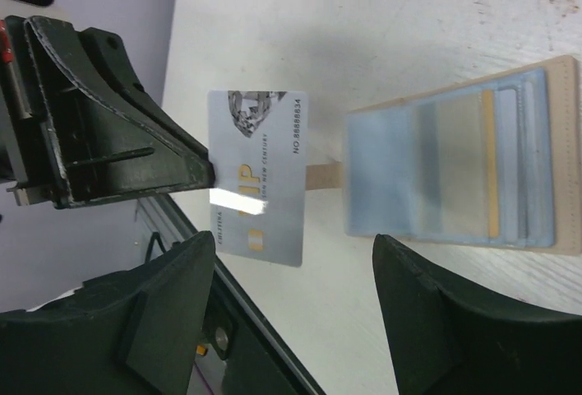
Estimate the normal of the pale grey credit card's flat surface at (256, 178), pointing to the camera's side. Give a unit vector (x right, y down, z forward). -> (-0.37, 0.20, -0.91)
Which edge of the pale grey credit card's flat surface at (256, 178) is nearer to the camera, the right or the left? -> the right edge
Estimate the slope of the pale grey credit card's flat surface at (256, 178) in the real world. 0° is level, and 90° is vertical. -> 29 degrees
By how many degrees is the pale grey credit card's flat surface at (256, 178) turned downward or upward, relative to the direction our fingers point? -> upward by 37 degrees
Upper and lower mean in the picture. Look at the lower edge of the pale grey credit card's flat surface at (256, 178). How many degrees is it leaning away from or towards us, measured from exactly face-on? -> away from us by 10 degrees
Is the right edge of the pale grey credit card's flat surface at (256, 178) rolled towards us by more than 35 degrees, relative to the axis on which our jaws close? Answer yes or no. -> no
